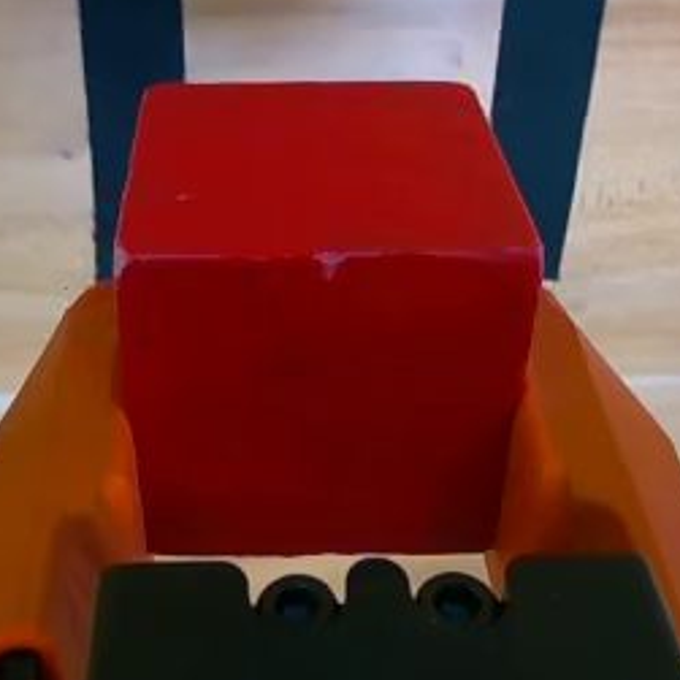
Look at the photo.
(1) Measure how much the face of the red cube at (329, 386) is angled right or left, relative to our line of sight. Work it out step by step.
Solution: Normal (right, down, forward): (0.09, 0.59, -0.81)
Result: 6 deg right.
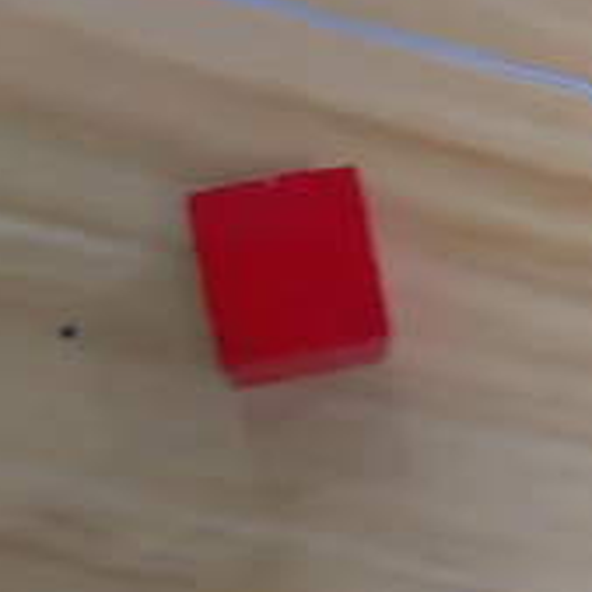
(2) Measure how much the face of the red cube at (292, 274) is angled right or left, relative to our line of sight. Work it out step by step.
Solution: Normal (right, down, forward): (0.00, -0.15, -0.99)
Result: 0 deg.
